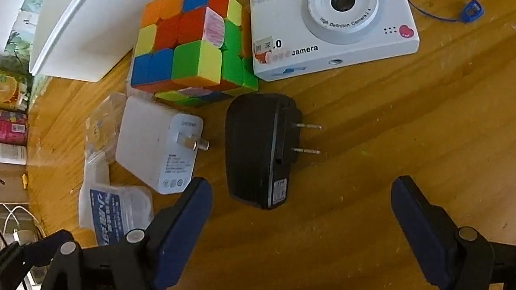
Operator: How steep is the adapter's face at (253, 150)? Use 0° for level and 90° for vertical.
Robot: 2°
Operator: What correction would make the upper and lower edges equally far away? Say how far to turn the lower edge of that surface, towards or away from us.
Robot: turn it 1° towards us
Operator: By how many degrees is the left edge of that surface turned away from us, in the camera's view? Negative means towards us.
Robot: 30
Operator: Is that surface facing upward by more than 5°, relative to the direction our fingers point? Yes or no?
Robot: yes
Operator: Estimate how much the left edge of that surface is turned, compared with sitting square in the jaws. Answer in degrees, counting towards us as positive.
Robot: -19
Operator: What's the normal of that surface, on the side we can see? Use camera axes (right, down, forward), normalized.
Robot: x=-0.48, y=0.00, z=-0.88
